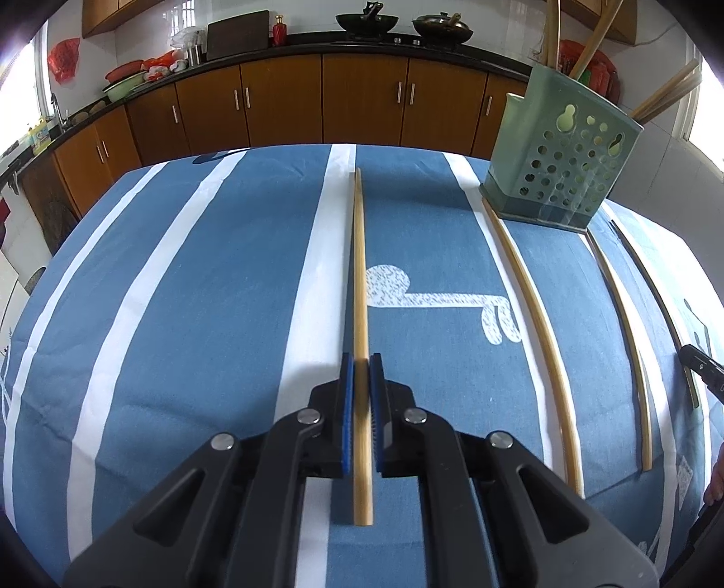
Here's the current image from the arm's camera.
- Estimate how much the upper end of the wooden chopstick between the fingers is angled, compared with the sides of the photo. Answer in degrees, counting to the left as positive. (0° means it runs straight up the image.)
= 1
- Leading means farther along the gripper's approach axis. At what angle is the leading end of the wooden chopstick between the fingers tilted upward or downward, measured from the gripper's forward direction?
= 36° upward.
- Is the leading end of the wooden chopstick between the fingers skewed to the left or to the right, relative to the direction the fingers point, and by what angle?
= 1° to the left.
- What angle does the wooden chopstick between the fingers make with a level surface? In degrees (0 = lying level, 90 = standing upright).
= 1°.
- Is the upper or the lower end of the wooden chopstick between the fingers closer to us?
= The lower end.
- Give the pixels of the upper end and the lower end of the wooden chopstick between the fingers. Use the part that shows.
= (358, 168) and (364, 525)
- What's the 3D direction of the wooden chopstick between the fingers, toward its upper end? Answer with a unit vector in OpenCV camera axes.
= (-0.02, -0.78, 0.63)
